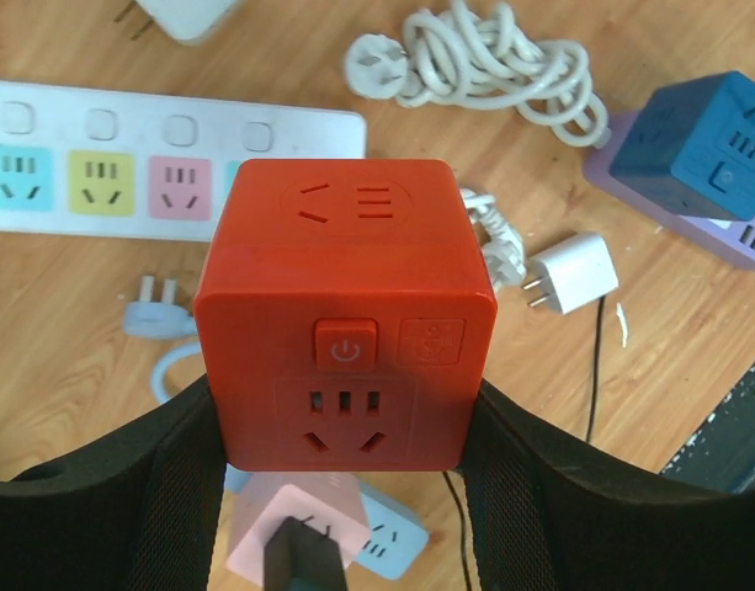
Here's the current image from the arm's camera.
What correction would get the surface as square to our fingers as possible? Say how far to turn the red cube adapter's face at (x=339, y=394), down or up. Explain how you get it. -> Normal (right, down, forward): [0.08, 0.57, -0.81]
Fingers: [-0.02, -0.76, 0.65]
Result: turn it 14° down
